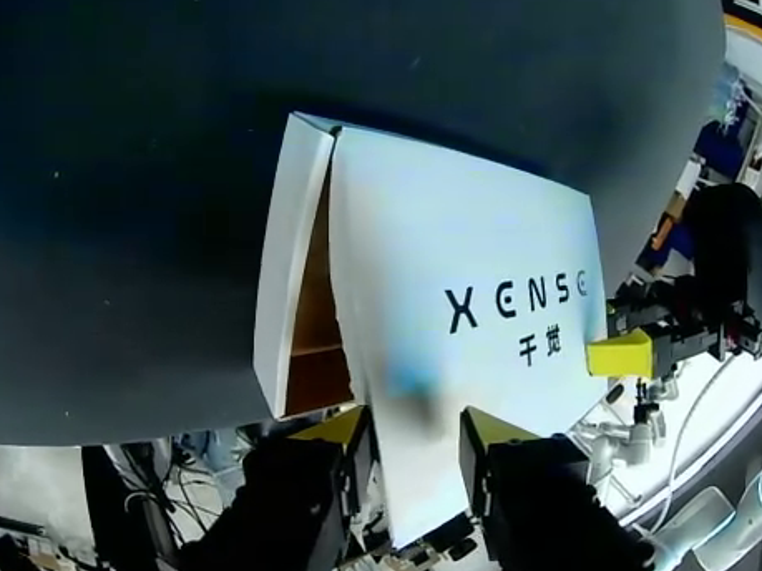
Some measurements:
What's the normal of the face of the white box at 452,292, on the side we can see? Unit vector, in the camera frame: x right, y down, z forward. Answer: x=0.55, y=-0.04, z=-0.83
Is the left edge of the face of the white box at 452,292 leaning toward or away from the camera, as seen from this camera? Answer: toward
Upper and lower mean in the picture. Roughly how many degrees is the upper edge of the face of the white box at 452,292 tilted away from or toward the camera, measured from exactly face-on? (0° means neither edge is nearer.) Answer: away by 2°
